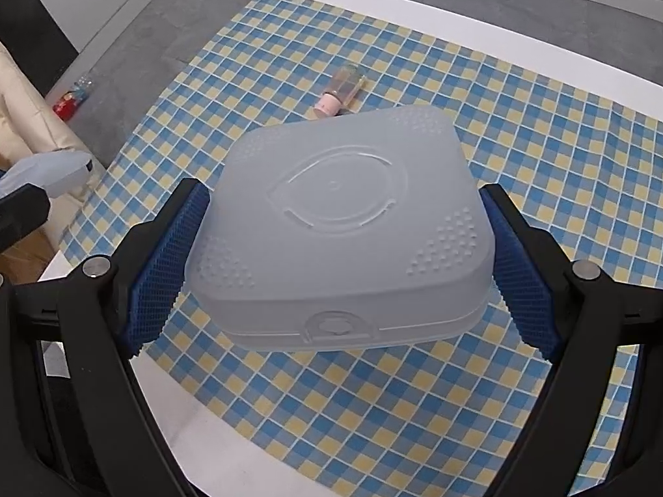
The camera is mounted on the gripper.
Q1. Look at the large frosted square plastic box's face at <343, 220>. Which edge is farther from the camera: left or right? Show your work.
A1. Normal (right, down, forward): (-0.18, -0.52, -0.84)
Result: Left

